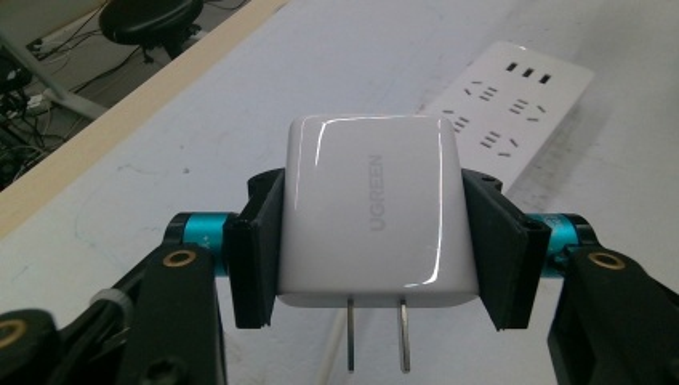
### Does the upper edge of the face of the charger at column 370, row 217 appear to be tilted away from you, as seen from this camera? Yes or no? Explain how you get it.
Normal (right, down, forward): (-0.04, -0.40, -0.92)
Result: Yes

